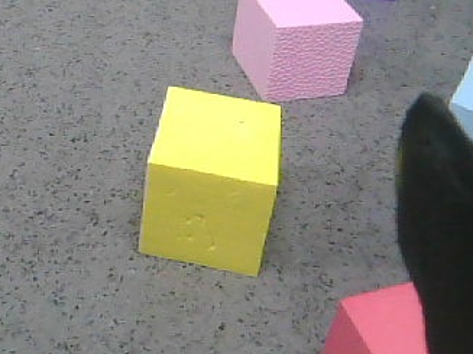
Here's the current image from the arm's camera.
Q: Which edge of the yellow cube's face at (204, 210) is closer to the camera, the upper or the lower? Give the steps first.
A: Normal (right, down, forward): [-0.09, 0.68, -0.72]
Result: Upper
